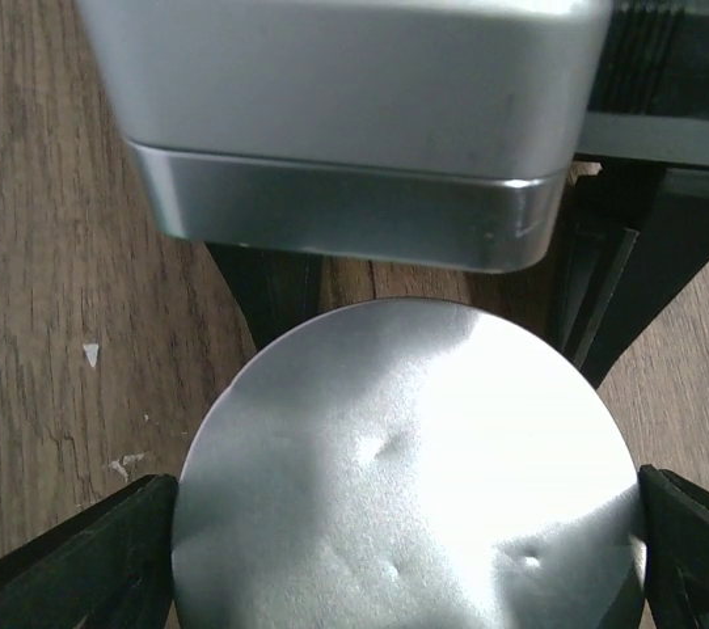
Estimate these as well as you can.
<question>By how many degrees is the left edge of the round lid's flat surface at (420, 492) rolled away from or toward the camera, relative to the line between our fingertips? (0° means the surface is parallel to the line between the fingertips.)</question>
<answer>0°</answer>
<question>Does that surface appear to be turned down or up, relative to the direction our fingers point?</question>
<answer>up</answer>
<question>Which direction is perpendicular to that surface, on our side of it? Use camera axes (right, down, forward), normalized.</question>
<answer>x=-0.10, y=-0.26, z=-0.96</answer>
